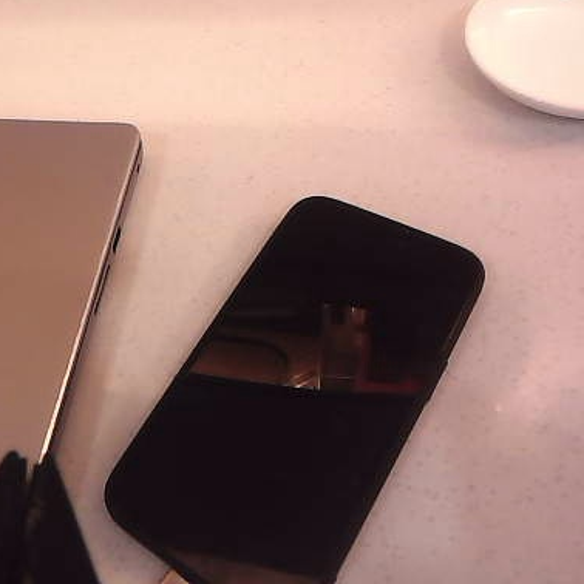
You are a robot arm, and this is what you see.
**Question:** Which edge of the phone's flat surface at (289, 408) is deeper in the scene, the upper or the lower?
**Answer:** upper

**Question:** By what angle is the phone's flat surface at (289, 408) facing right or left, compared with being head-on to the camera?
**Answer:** 0°

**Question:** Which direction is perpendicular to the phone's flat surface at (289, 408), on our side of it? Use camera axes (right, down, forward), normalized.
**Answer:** [0.00, -0.51, -0.86]

